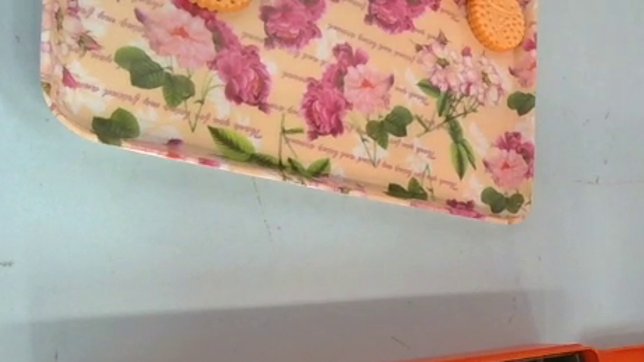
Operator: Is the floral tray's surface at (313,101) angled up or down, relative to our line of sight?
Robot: up
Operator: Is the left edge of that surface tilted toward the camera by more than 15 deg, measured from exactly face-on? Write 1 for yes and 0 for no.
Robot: 1
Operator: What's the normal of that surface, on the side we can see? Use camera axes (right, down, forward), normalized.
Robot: [0.39, -0.20, -0.90]
